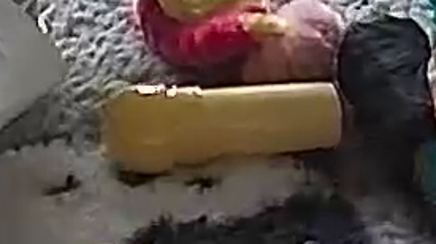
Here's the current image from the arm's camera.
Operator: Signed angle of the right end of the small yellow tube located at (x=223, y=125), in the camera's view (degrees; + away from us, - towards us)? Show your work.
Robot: Ends: right (x=346, y=113); left (x=100, y=139)
Axis, left to right (right, down, forward): (0.98, -0.11, 0.14)
Result: 9
